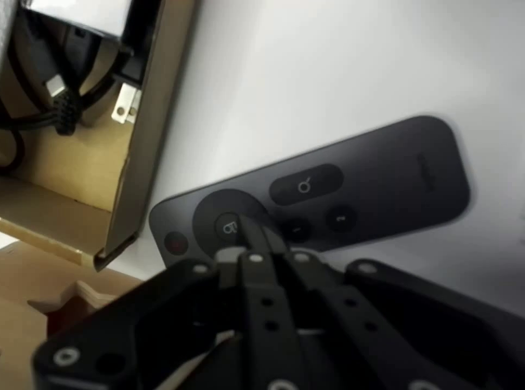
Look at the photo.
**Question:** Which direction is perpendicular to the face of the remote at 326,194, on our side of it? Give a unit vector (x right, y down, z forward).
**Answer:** [-0.13, 0.20, -0.97]

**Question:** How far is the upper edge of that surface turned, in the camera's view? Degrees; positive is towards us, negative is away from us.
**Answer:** 12

